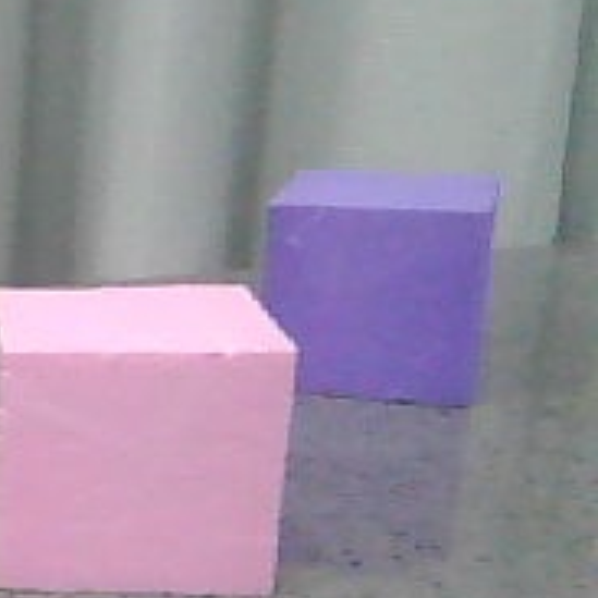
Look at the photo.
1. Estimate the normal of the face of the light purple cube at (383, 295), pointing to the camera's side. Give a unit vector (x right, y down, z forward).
x=-0.15, y=0.24, z=-0.96
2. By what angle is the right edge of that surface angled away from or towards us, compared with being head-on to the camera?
Towards by 6 degrees
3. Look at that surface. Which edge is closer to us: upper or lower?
Upper
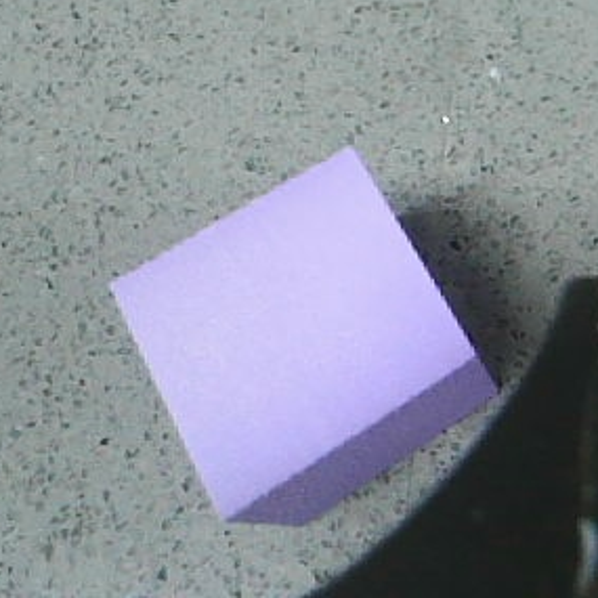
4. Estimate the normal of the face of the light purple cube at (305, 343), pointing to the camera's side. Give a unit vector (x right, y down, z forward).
x=-0.25, y=-0.20, z=-0.95
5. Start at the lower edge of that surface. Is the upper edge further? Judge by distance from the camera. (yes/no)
Yes
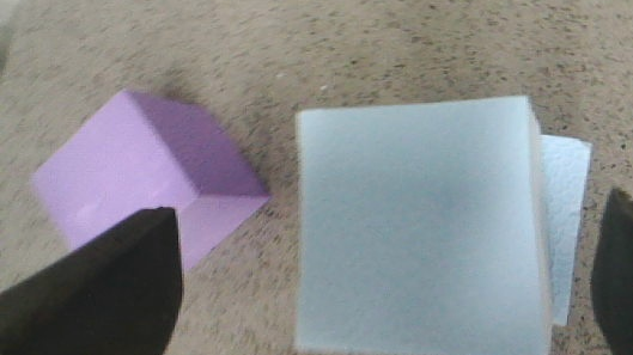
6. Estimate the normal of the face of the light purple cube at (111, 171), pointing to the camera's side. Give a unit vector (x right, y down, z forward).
x=-0.39, y=-0.03, z=-0.92
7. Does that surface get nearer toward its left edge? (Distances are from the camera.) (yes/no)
No
